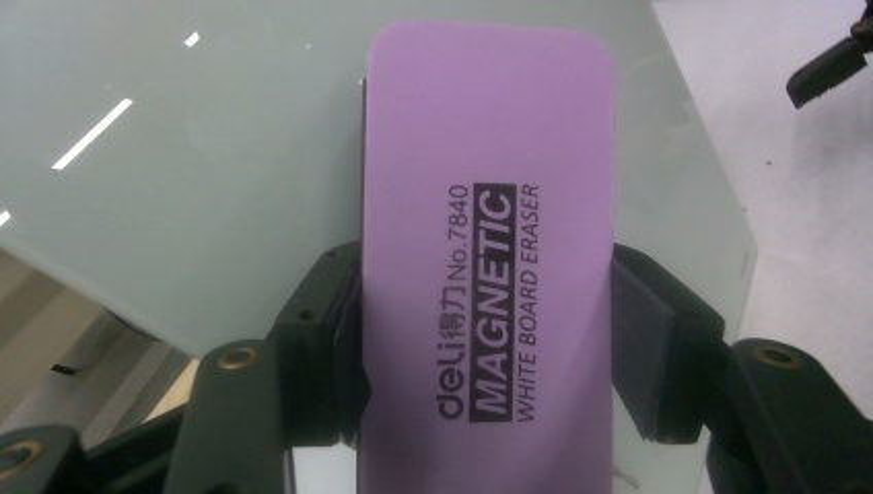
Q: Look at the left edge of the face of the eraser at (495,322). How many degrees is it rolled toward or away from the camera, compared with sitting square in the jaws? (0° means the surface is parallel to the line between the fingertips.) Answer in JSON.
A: {"direction": "toward", "degrees": 4}
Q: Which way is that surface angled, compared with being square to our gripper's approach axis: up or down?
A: Up
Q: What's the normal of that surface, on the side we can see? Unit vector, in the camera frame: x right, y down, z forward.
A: (0.06, -0.05, -1.00)
